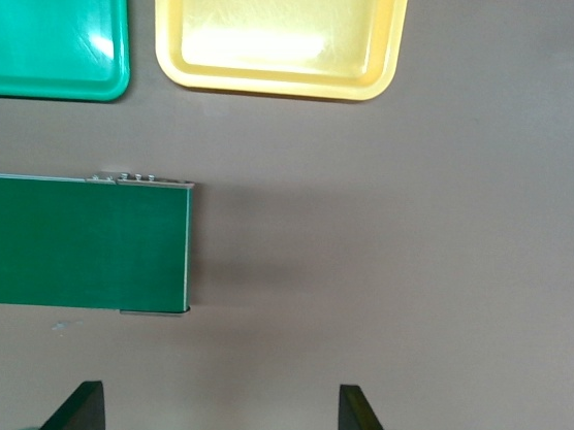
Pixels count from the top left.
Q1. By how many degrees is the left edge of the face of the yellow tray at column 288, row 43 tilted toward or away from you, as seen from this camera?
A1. toward by 8 deg

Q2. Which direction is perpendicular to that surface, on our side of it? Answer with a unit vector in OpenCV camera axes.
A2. x=0.14, y=0.23, z=-0.96

